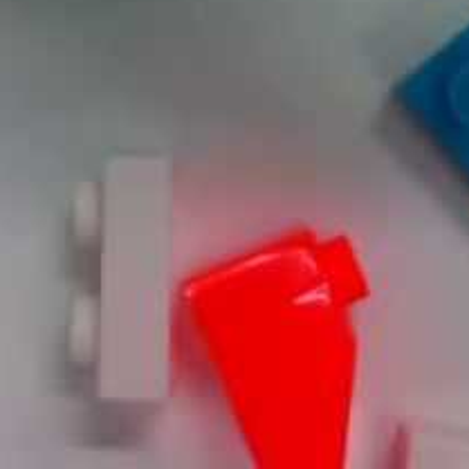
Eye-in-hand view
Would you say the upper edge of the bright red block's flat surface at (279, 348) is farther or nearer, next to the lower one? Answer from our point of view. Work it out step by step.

Normal (right, down, forward): [0.02, 0.09, -1.00]
Result: nearer

